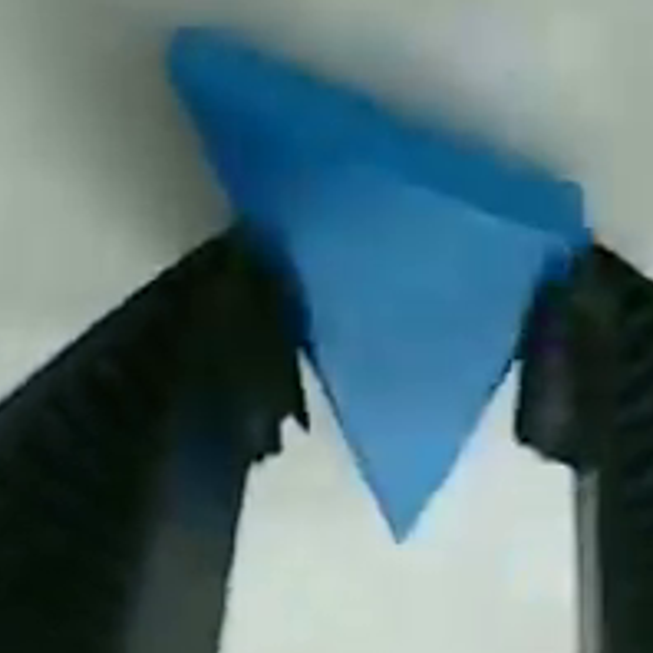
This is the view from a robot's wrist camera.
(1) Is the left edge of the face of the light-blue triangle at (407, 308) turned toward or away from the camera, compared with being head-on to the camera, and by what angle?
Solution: 6° away from the camera
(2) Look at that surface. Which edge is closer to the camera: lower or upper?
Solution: The upper edge
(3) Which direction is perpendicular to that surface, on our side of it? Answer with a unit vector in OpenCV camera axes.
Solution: (-0.13, 0.60, -0.79)
